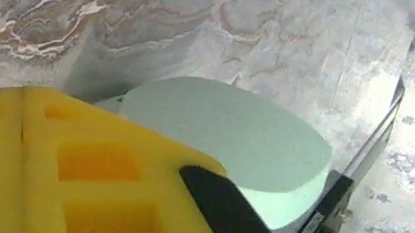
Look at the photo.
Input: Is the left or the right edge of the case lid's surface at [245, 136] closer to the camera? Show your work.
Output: Normal (right, down, forward): (0.29, -0.84, -0.46)
Result: Left
